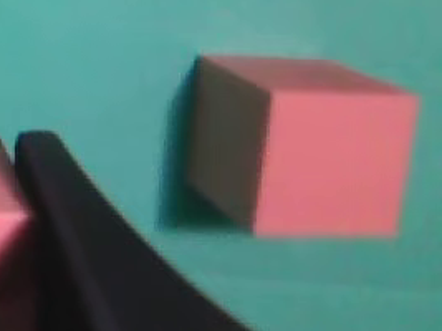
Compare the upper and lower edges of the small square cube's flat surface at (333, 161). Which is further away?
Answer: the lower edge
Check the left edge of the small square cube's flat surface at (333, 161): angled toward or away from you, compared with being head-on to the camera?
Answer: toward me
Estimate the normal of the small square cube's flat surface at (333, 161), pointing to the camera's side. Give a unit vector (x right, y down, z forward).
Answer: [0.42, 0.38, -0.83]
